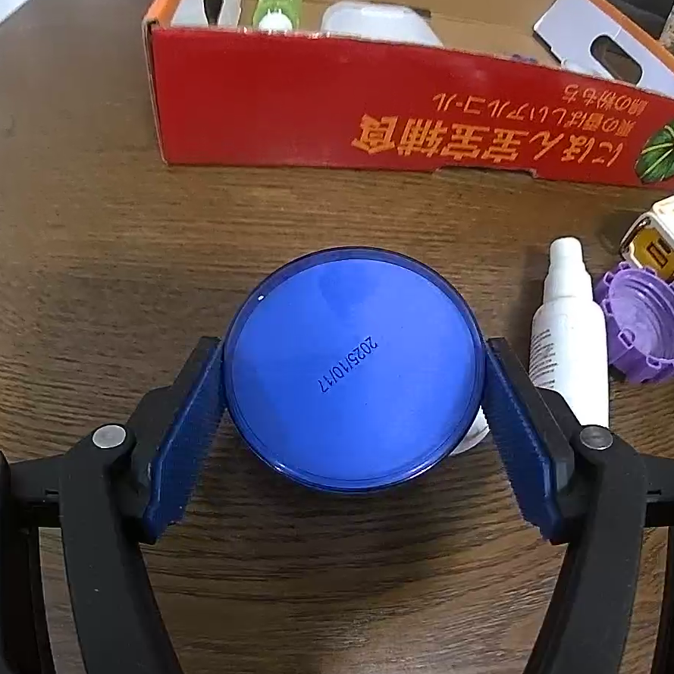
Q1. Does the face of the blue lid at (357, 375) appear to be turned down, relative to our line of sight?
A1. no

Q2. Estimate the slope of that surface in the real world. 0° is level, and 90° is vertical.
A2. 13°

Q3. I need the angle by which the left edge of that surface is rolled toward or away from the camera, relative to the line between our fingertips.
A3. 0°

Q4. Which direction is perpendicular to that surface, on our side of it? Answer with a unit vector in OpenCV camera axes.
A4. (-0.01, -0.33, -0.94)

